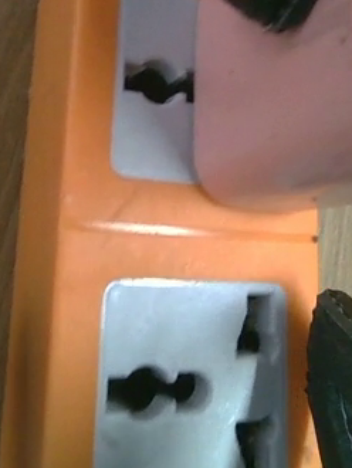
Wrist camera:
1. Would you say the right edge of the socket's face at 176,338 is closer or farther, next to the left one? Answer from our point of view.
Farther.
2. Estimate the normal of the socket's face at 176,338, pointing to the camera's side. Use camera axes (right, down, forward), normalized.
(0.41, -0.01, -0.91)
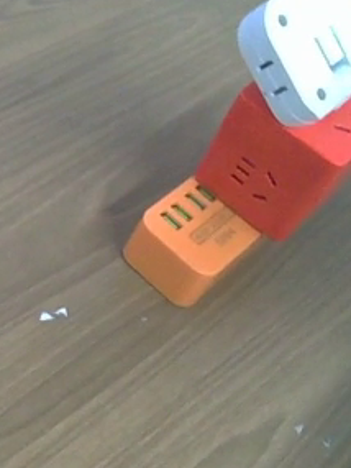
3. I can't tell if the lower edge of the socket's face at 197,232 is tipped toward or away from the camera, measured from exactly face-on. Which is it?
Toward.
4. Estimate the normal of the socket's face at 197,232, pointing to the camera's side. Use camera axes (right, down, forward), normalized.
(0.36, -0.59, -0.72)
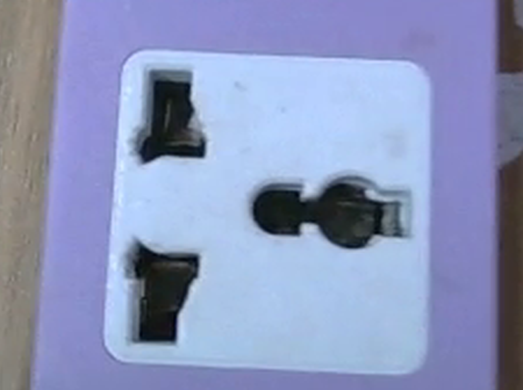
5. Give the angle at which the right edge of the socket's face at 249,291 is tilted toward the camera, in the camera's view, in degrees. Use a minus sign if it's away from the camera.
0
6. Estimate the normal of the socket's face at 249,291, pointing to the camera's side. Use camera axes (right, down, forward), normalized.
(0.01, -0.12, -0.99)
